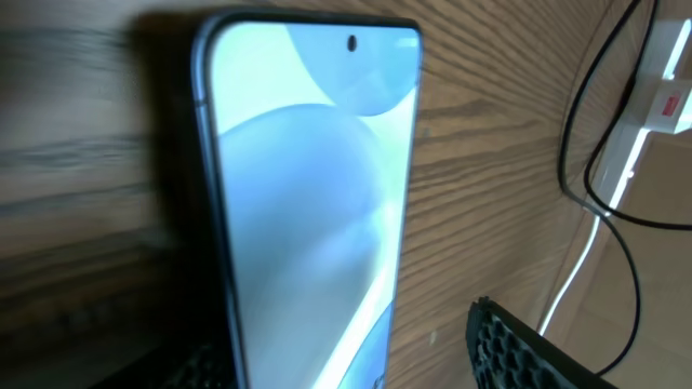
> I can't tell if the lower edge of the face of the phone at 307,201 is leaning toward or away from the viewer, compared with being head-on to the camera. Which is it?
Away.
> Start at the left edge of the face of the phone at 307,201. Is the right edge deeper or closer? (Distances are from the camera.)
Deeper.
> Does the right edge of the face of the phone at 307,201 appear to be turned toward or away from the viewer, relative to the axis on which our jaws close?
Away.
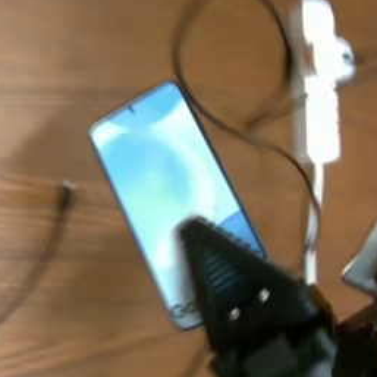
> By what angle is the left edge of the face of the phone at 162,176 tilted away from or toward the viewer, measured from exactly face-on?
Away by 16°.
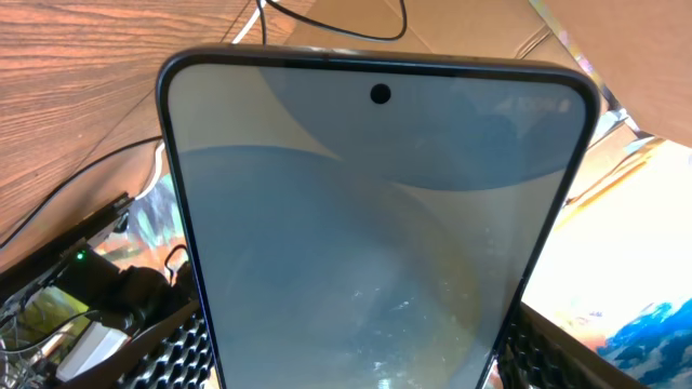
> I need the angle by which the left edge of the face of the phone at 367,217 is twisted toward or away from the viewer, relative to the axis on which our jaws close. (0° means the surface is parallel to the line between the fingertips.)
Away by 1°.
